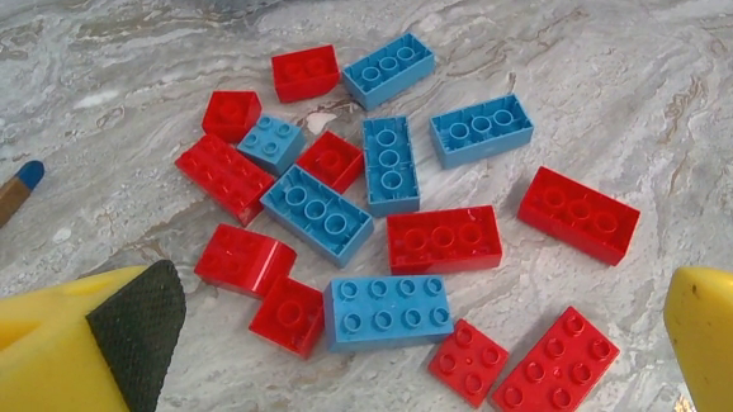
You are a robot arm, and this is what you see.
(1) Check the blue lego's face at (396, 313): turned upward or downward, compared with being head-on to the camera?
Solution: up
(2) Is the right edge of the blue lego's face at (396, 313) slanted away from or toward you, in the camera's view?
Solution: away
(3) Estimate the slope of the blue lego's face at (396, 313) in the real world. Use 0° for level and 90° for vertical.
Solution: 23 deg
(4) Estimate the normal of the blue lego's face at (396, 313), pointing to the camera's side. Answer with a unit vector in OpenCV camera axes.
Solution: x=0.29, y=-0.48, z=-0.83
